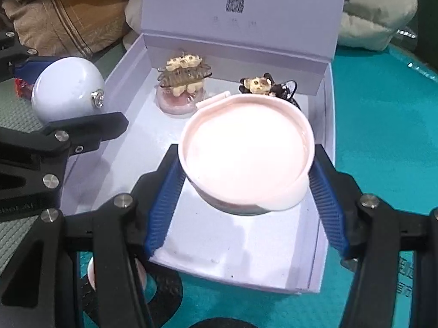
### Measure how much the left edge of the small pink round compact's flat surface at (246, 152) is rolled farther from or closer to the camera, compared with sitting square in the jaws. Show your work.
Normal (right, down, forward): [-0.11, -0.41, -0.91]
Line between the fingertips: [1.00, 0.02, -0.09]
Result: 2° farther

